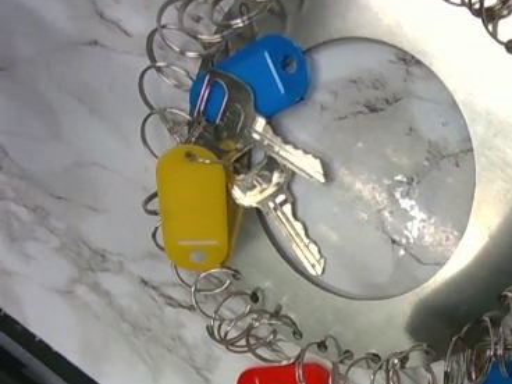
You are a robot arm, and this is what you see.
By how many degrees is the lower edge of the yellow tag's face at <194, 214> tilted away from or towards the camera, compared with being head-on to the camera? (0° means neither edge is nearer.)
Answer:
away by 22 degrees
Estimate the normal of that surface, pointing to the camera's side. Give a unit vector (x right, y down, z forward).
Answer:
(0.07, 0.34, -0.94)
